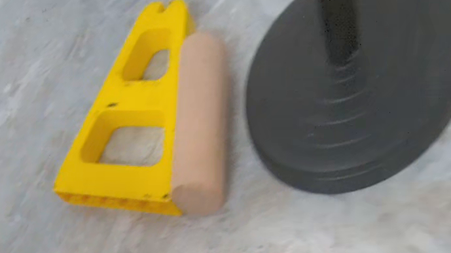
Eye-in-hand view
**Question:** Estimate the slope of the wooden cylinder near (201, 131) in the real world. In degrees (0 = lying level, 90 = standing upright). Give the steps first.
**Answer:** Ends: upper (206, 31); lower (197, 215)
Axis, lower to upper (right, down, forward): x=0.04, y=-0.79, z=0.61
Up: x=-0.39, y=-0.59, z=-0.71
Result: 1°.

